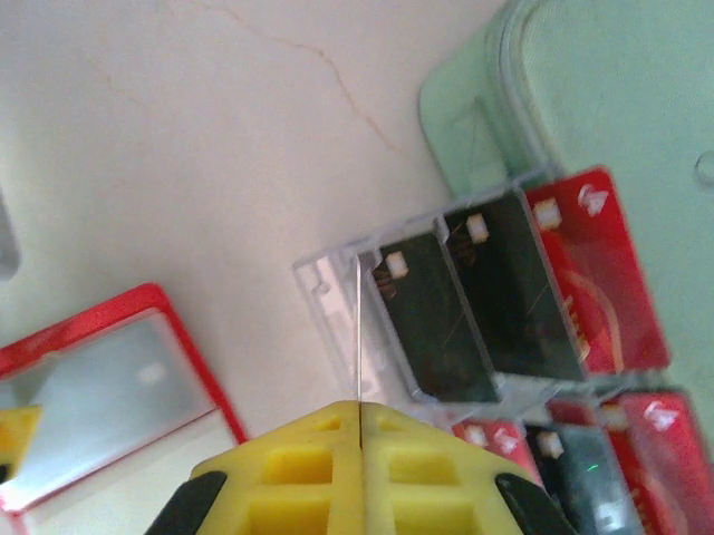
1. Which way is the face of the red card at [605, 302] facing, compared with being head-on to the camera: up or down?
Down.
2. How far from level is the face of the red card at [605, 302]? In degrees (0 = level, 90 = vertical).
42 degrees.
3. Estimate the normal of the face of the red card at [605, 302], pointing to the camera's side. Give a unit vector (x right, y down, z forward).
(-0.36, 0.28, -0.89)
